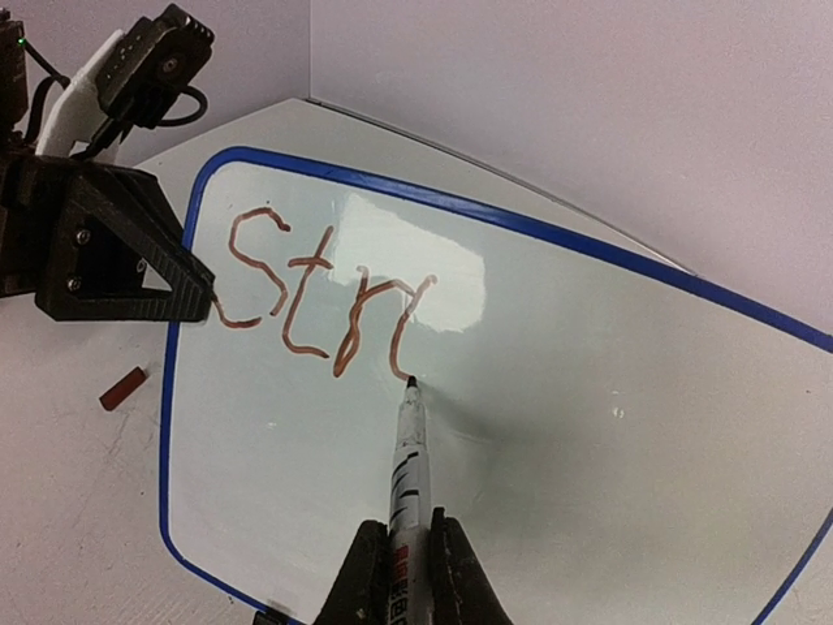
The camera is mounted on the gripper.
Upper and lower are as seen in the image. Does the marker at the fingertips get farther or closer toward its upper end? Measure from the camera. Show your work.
Ends: upper column 412, row 376; lower column 408, row 624
Axis, lower to upper (right, down, forward): x=0.00, y=-0.36, z=0.93
Result: Farther.

